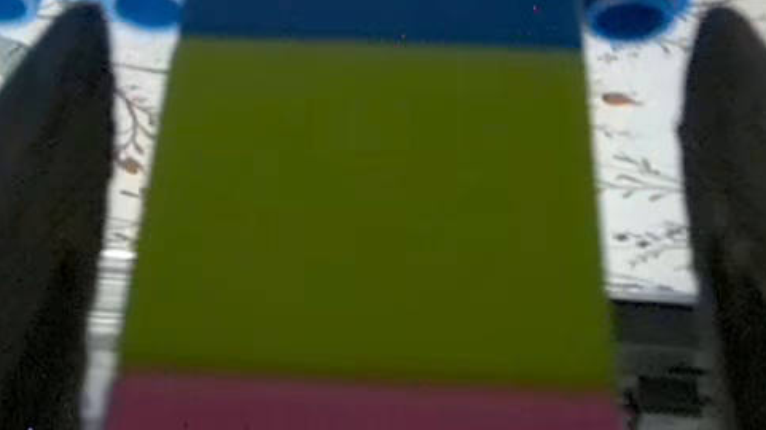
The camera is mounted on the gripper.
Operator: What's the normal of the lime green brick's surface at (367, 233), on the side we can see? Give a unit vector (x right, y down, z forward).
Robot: (0.01, -0.28, -0.96)
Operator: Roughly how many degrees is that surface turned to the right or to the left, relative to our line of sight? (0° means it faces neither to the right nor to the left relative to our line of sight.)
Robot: 0 degrees.
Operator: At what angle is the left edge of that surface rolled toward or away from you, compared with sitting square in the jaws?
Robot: Toward by 2 degrees.
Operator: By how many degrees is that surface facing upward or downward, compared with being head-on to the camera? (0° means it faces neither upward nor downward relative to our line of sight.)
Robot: Up by 16 degrees.
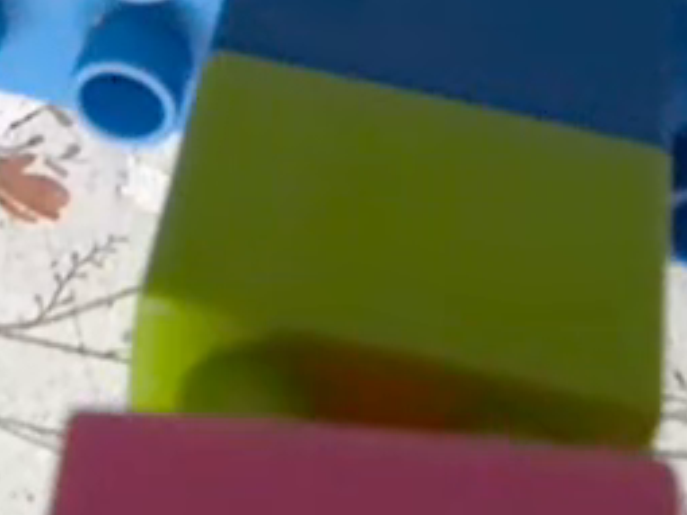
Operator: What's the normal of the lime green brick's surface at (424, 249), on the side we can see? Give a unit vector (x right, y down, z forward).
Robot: (0.14, -0.57, -0.81)
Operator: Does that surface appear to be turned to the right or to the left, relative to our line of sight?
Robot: Right.
